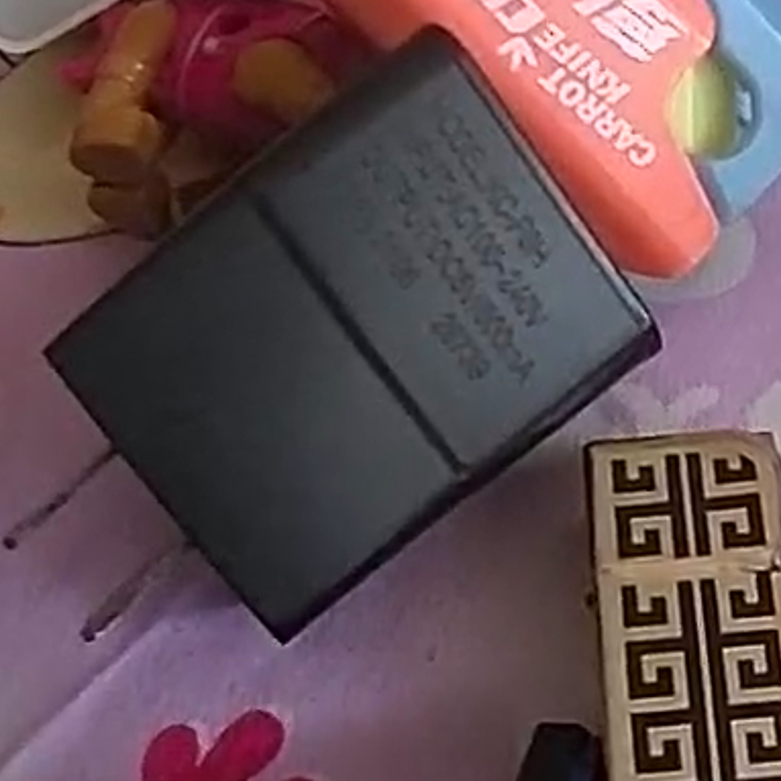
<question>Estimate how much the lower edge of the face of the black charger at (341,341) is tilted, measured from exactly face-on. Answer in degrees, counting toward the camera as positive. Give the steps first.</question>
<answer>Normal (right, down, forward): (0.15, 0.09, -0.98)
Result: -3</answer>
